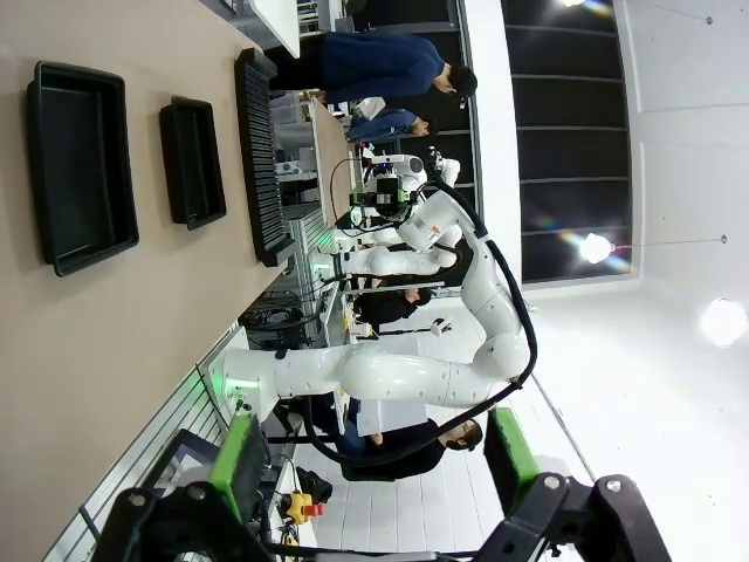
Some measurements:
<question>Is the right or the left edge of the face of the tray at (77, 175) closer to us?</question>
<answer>Left</answer>
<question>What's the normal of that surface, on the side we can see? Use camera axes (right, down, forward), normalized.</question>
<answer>[1.00, -0.06, -0.07]</answer>
